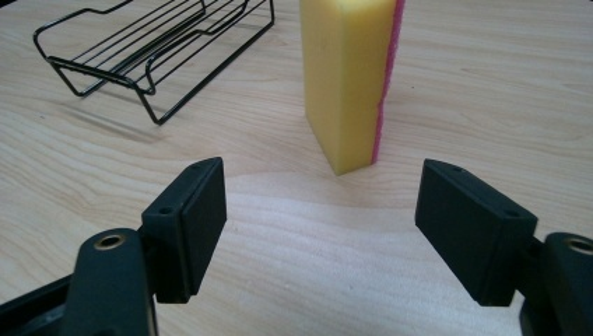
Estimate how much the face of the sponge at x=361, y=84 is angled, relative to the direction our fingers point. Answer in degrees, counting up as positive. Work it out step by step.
Normal (right, down, forward): [0.21, 0.72, -0.66]
Fingers: [-0.01, -0.31, 0.95]
Result: -29

